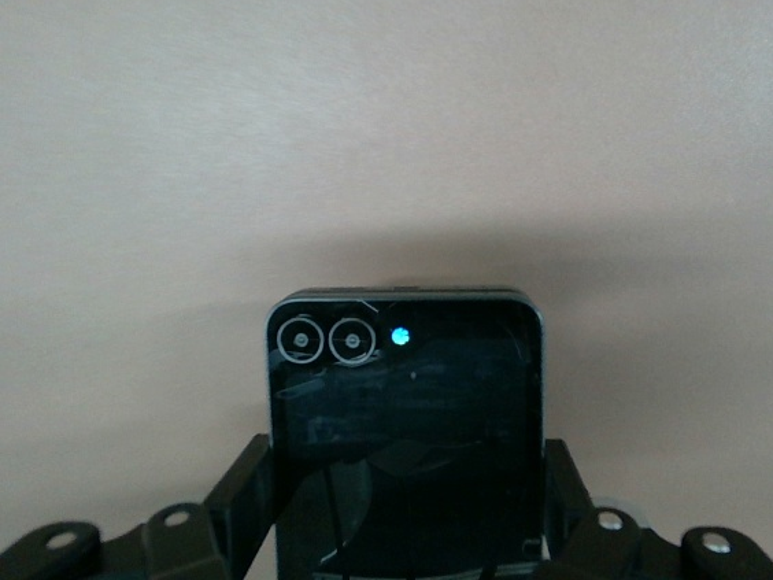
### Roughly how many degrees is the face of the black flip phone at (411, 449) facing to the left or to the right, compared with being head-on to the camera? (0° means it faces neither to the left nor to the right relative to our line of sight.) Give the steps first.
Normal (right, down, forward): x=-0.10, y=0.11, z=-0.99
Result: 3 degrees left.

